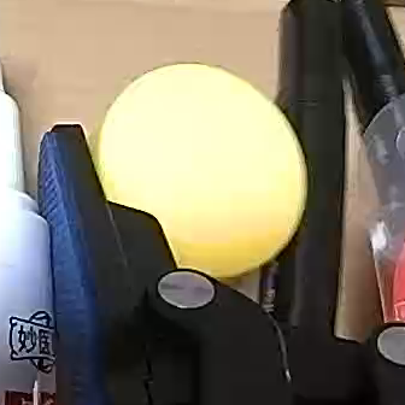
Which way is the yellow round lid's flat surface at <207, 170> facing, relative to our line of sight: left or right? right
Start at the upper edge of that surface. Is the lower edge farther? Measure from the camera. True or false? false
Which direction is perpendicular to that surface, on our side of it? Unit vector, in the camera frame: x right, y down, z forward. [0.40, -0.30, -0.87]
